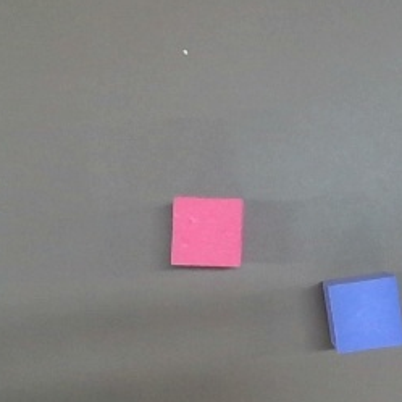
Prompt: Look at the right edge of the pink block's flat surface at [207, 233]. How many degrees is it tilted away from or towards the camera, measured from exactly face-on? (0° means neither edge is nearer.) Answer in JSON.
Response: {"direction": "towards", "degrees": 5}

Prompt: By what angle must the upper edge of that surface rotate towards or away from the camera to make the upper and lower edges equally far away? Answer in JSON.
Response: {"turn": "towards", "degrees": 1}

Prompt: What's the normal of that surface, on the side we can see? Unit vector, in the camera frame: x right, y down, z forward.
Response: (-0.10, -0.06, -0.99)

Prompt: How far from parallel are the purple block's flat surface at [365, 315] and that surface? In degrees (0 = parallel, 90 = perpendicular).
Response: 2°.

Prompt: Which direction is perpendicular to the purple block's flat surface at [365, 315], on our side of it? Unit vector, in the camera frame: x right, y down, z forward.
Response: (-0.13, -0.05, -0.99)

